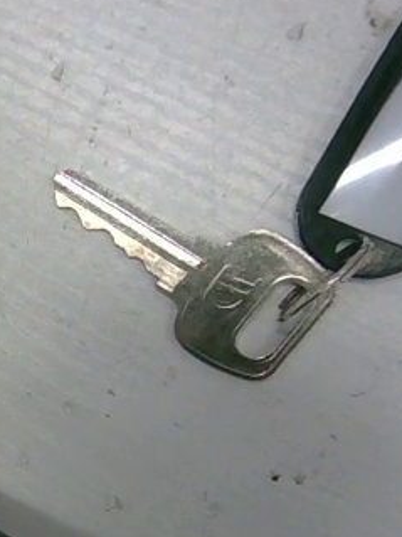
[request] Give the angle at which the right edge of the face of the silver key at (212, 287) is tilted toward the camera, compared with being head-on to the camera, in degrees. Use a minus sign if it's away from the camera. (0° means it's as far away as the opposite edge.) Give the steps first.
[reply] Normal (right, down, forward): (-0.01, -0.02, -1.00)
Result: 0
